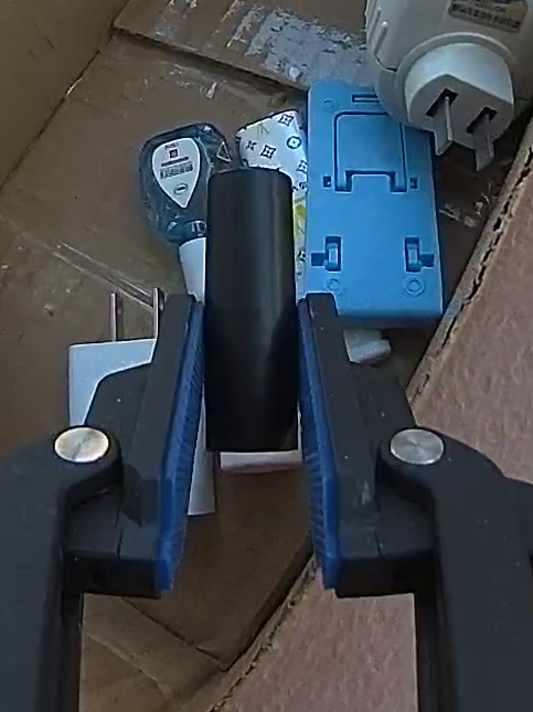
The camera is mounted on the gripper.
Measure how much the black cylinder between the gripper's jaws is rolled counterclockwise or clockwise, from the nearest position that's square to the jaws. 2° counterclockwise.
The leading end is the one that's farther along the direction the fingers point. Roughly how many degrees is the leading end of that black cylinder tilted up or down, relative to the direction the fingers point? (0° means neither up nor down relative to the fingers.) 48° up.
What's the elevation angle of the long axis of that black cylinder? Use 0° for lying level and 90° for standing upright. 3°.
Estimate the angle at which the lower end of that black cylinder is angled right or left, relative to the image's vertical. 1° right.
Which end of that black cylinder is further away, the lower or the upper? The upper end.
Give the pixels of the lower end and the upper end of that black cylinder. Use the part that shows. (254, 451) and (248, 169)
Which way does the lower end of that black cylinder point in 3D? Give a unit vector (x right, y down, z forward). [0.03, 0.99, -0.15]
